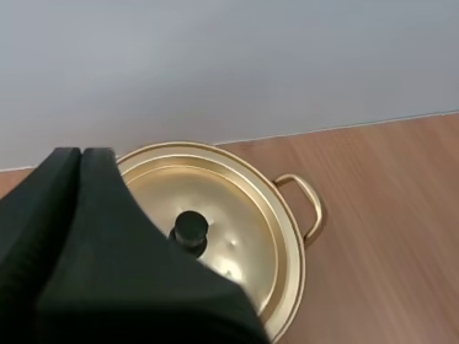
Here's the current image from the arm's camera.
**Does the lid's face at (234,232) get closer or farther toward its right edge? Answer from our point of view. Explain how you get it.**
Normal (right, down, forward): (0.23, -0.55, -0.81)
Result: farther

